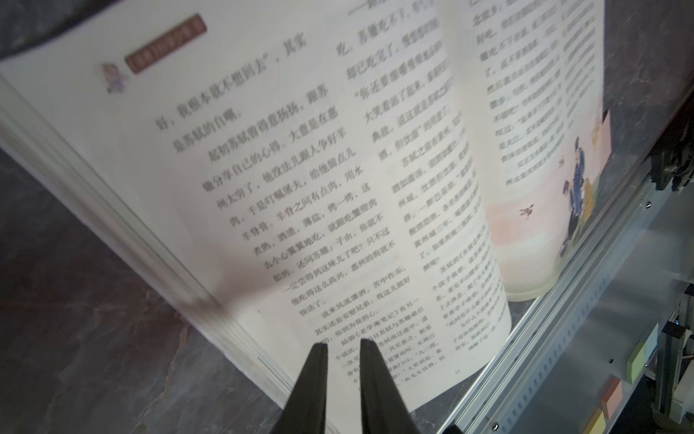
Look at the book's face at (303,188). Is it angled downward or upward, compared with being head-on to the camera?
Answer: down
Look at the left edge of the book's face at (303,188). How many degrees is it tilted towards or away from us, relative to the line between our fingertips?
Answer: towards by 11°
